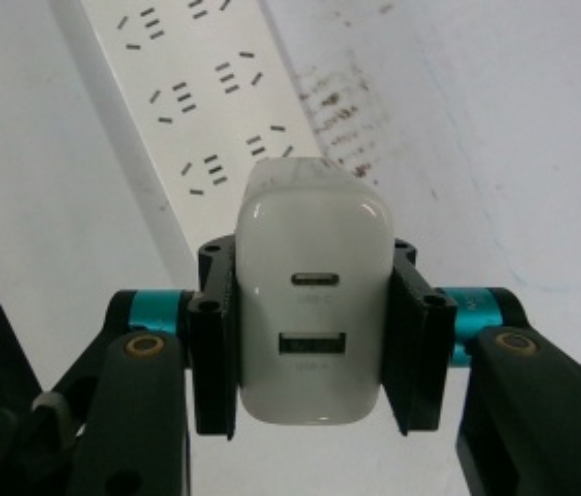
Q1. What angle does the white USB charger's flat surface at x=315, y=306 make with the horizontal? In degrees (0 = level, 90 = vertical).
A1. 11°

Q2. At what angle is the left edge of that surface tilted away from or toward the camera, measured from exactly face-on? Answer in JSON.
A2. {"direction": "toward", "degrees": 7}

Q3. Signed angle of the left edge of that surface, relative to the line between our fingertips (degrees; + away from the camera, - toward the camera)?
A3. 1

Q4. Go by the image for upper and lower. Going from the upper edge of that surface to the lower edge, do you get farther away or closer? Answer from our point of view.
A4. farther away

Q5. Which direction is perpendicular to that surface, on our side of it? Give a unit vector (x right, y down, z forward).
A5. x=0.07, y=0.28, z=-0.96

